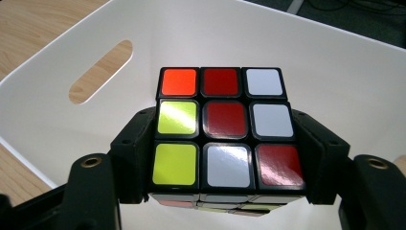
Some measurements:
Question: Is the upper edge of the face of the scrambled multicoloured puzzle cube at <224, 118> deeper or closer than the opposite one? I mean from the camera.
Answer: deeper

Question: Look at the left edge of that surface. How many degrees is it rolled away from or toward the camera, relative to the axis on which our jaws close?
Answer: away by 1°

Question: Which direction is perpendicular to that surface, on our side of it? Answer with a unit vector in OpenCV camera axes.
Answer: (-0.01, -0.49, -0.87)

